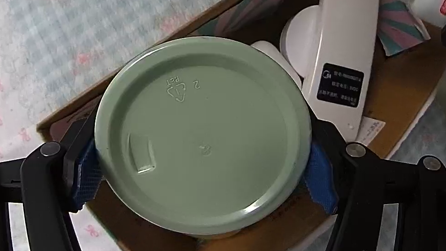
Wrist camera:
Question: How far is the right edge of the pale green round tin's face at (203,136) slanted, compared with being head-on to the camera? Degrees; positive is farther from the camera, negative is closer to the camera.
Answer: 2

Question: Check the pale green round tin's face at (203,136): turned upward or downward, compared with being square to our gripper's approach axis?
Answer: Up.

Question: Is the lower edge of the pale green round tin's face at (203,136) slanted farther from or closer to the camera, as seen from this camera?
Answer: Farther.

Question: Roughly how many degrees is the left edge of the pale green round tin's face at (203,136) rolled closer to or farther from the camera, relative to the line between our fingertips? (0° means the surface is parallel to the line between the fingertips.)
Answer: Closer by 1°.

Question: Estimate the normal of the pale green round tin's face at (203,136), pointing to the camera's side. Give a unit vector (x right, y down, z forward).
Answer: x=0.10, y=0.25, z=-0.96

